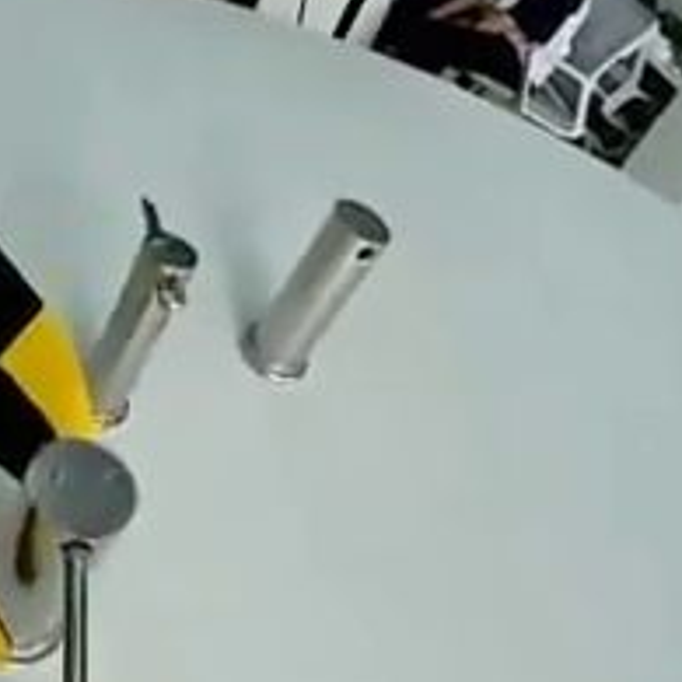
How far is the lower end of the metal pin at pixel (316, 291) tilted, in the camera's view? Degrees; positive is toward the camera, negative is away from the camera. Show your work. Ends: lower (259, 373); upper (371, 209)
Axis, upper to lower (right, down, forward): [-0.52, 0.65, 0.56]
Result: -33
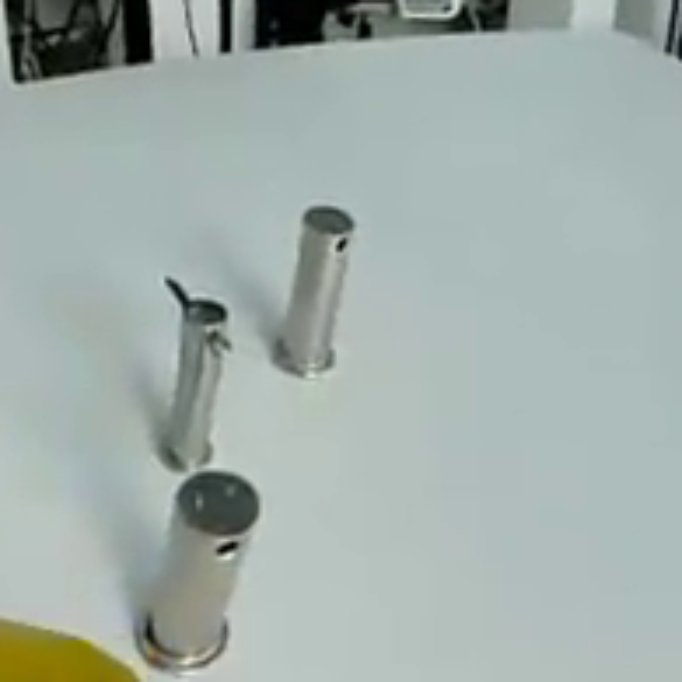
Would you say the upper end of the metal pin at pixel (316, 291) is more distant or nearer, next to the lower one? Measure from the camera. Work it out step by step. Ends: upper (330, 207); lower (298, 375)
Axis, lower to upper (right, down, forward): [0.20, -0.78, -0.59]
Result: nearer
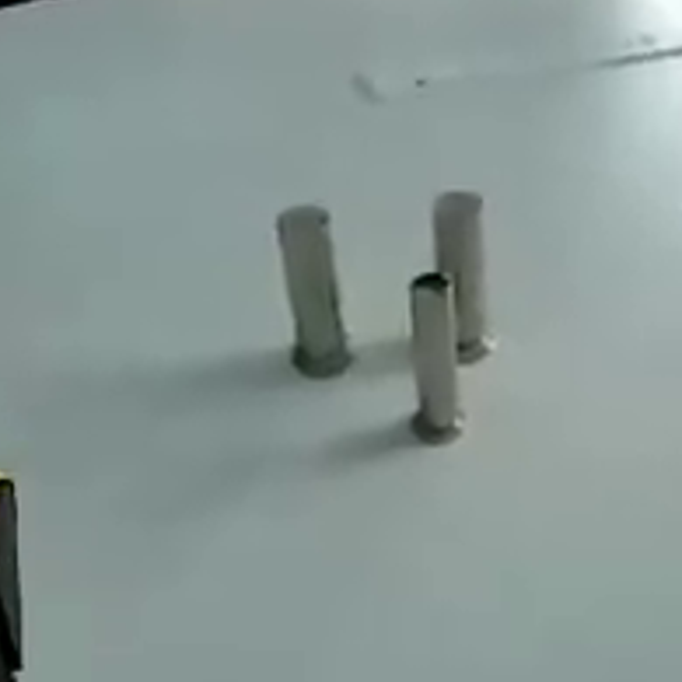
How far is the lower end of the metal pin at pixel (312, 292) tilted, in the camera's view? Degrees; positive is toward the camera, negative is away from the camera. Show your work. Ends: lower (325, 377); upper (302, 206)
Axis, upper to lower (right, down, forward): [0.09, 0.78, 0.62]
Result: -35
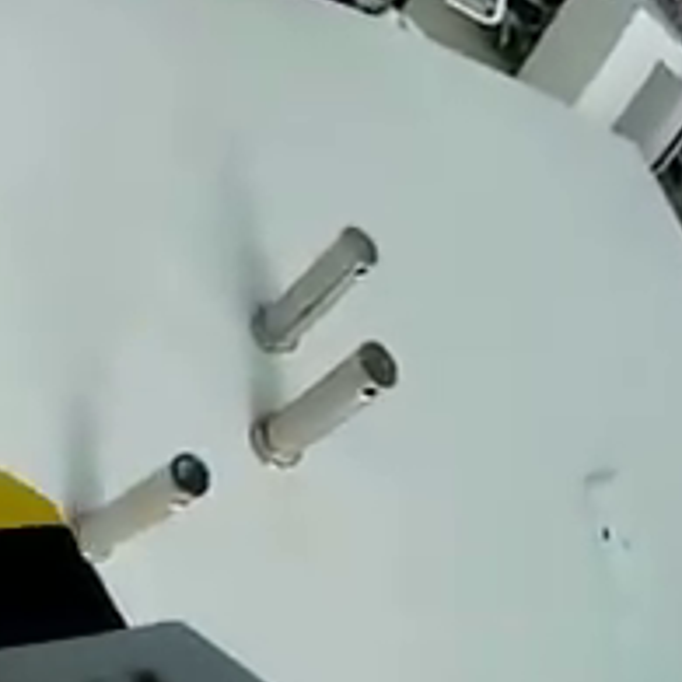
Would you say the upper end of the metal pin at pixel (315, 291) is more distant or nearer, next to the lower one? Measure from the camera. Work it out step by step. Ends: upper (367, 235); lower (261, 344)
Axis, lower to upper (right, down, forward): [0.63, -0.52, -0.58]
Result: nearer
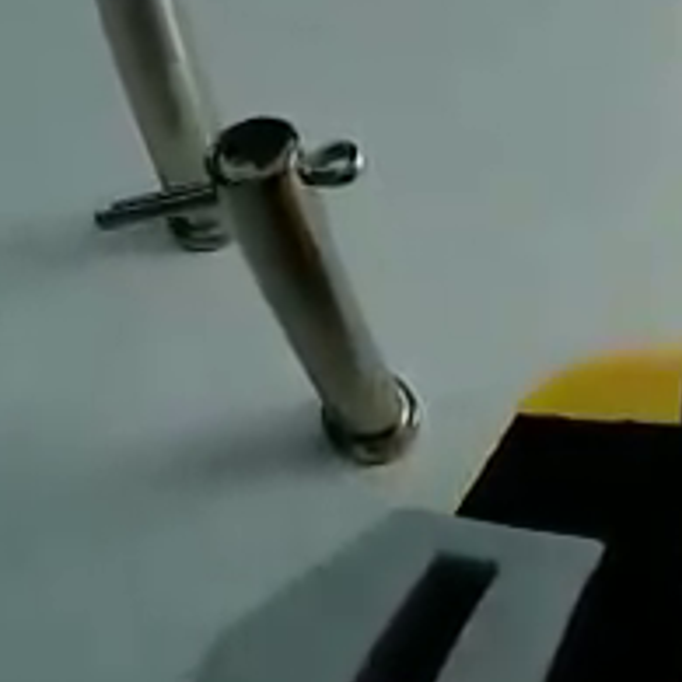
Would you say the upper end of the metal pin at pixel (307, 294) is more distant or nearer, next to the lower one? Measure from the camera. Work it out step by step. Ends: upper (237, 123); lower (396, 456)
Axis, lower to upper (right, down, forward): [-0.28, -0.59, -0.76]
Result: nearer
